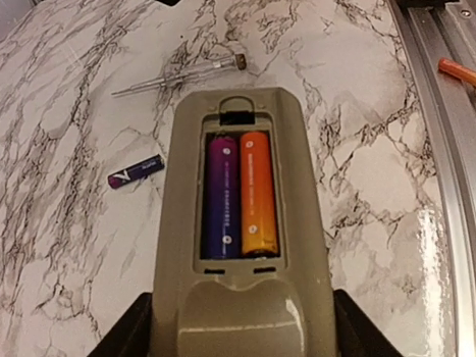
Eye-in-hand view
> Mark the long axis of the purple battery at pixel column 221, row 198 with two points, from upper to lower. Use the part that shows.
column 223, row 137 and column 220, row 258
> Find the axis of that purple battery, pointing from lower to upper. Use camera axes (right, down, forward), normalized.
x=-0.01, y=-0.83, z=0.56
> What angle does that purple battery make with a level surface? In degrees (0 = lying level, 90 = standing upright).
0°
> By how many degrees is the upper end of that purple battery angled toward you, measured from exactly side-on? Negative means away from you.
-32
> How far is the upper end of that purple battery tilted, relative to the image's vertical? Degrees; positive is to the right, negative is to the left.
1
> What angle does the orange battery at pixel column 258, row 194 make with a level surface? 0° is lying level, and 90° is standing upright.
1°
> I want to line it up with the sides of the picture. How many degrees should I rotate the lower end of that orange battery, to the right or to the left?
turn it to the left by 2°
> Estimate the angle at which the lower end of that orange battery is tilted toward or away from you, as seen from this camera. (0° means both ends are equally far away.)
toward me by 33°
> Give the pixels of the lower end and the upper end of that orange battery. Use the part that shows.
column 260, row 256 and column 255, row 132
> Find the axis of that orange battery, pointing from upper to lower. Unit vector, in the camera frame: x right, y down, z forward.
x=0.00, y=0.82, z=-0.57
